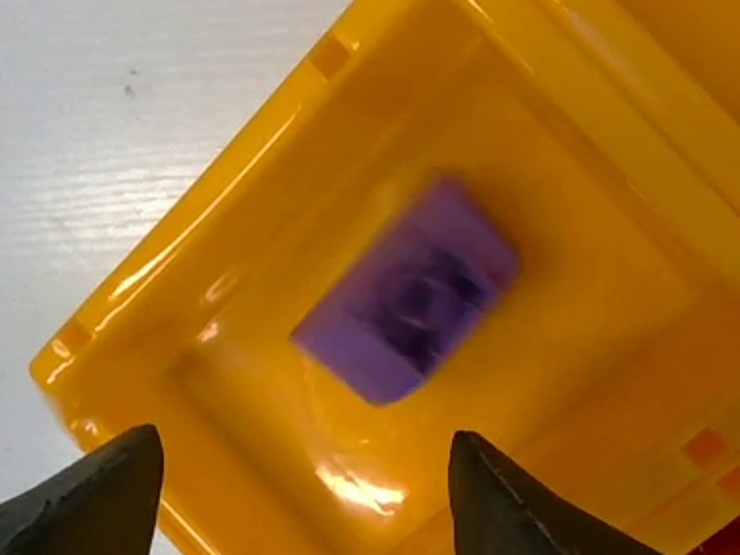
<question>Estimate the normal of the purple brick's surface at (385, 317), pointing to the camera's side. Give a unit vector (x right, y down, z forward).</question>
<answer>[-0.03, -0.38, -0.92]</answer>
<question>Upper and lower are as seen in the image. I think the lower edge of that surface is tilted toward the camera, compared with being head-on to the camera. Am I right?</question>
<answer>Yep</answer>
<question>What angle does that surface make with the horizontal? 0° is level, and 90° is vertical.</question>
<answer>30°</answer>
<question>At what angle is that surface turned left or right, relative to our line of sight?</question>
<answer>0°</answer>
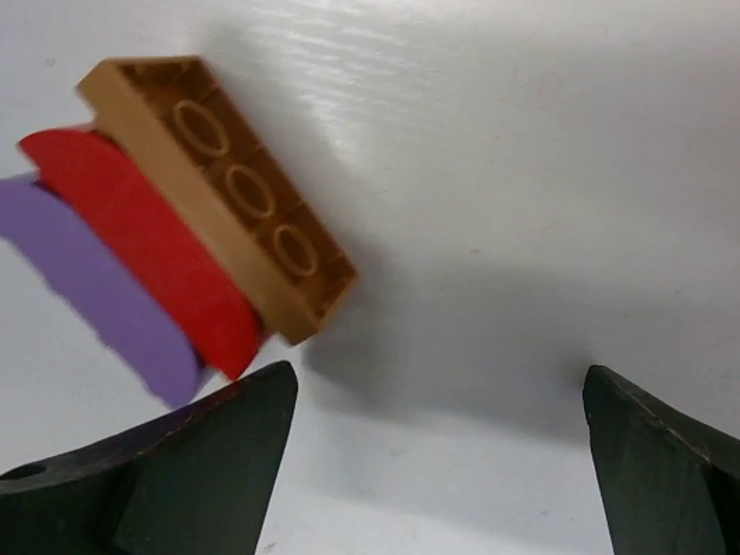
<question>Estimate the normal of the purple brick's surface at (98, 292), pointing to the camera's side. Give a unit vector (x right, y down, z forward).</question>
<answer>[-0.29, 0.38, -0.88]</answer>
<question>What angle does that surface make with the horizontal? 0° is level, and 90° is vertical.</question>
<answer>2°</answer>
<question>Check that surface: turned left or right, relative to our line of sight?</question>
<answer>Left</answer>
